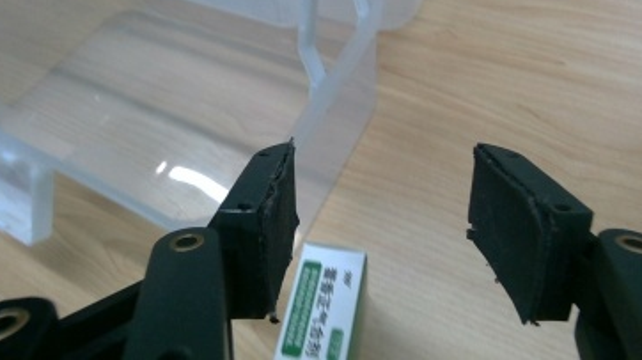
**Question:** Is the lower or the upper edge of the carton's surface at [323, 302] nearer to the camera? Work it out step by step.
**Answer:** Normal (right, down, forward): (-0.17, -0.43, -0.89)
Result: lower

